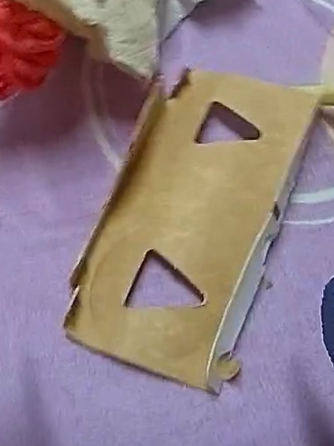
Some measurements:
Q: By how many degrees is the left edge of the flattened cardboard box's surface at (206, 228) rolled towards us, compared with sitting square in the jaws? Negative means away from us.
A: -9
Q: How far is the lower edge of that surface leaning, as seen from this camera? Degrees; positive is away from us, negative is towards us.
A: -28
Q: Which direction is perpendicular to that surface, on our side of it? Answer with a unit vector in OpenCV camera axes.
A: x=-0.13, y=-0.48, z=-0.87
